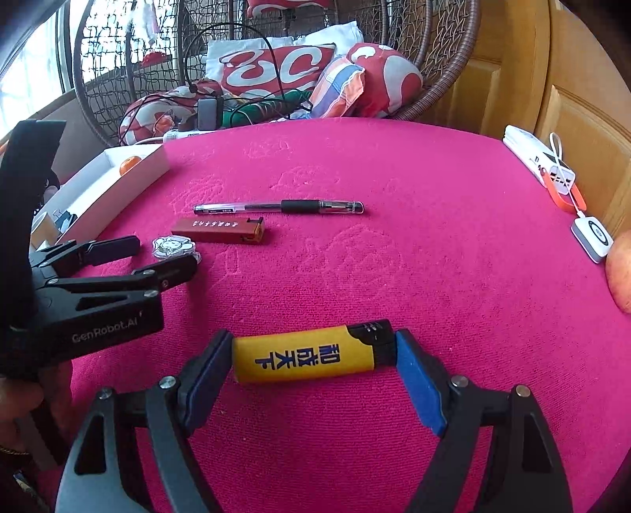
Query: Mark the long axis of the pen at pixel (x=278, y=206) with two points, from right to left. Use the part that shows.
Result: (x=363, y=208) and (x=193, y=210)
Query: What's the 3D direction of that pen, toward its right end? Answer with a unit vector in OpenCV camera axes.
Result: (0.99, 0.04, -0.16)
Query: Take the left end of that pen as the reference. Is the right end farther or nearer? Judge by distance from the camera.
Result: Nearer
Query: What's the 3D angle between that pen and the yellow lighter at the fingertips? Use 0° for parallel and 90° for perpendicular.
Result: 16°
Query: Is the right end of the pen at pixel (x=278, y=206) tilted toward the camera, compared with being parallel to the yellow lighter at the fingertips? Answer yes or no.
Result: Yes
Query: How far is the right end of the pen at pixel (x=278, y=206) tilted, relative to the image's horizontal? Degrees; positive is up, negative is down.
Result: 1
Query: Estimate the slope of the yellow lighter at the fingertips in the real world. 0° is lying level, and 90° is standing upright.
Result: 0°
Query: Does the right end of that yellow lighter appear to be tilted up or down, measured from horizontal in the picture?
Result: Up
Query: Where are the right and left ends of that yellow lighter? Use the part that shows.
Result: (x=395, y=338) and (x=232, y=363)
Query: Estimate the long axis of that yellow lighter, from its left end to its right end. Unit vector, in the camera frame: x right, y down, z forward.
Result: (0.99, -0.15, 0.05)
